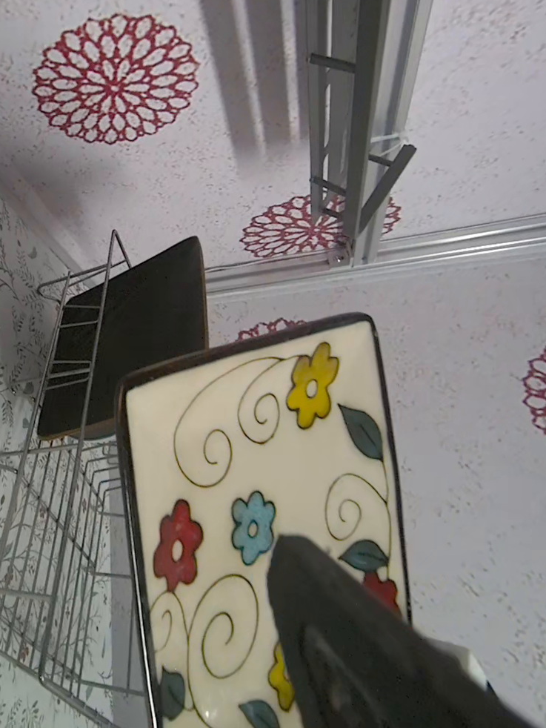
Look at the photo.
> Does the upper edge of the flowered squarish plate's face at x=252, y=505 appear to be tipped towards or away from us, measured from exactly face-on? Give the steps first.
Normal (right, down, forward): (0.65, 0.09, -0.76)
Result: towards us
